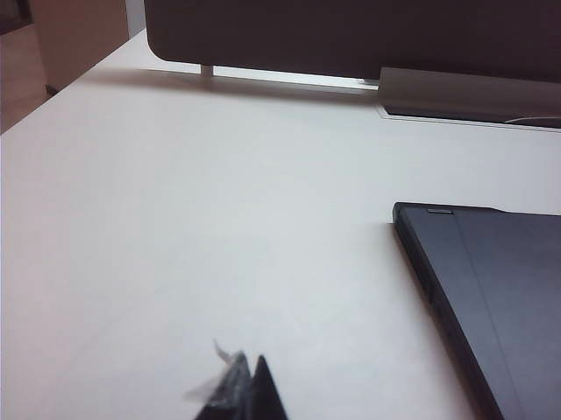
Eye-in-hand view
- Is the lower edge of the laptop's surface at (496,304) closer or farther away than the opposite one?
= closer
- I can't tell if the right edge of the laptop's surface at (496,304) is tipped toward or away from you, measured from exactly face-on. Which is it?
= away
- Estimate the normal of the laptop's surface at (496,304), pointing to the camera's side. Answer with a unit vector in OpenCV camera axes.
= (0.08, -0.82, -0.57)
